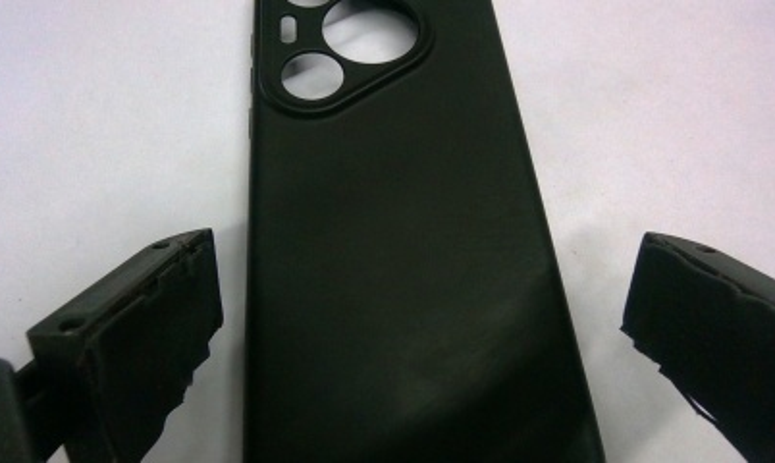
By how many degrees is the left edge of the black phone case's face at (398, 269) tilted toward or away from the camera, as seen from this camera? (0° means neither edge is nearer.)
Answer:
Toward by 5°
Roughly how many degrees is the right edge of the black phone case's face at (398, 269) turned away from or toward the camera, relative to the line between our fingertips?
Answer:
Away by 3°
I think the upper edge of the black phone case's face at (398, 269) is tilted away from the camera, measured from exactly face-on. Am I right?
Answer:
Yes
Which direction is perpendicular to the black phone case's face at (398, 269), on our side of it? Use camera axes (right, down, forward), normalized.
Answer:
[0.06, -0.36, -0.93]
